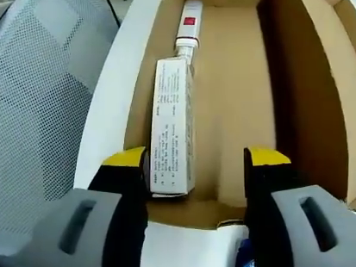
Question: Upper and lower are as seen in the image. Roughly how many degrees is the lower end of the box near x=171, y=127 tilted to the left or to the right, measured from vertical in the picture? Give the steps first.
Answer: Ends: lower x=173, y=196; upper x=173, y=57
Result: 0°.

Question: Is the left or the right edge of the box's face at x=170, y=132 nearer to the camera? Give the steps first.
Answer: Normal (right, down, forward): x=-0.15, y=-0.20, z=-0.97
Result: The right edge.

